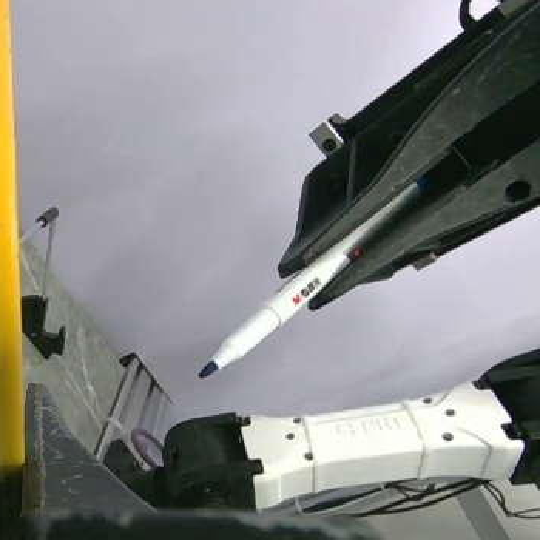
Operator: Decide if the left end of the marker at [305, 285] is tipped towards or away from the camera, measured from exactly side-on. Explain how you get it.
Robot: Ends: left [201, 379]; right [425, 178]
Axis, right to left (right, down, forward): (-0.59, 0.53, -0.60)
Result: Towards the camera
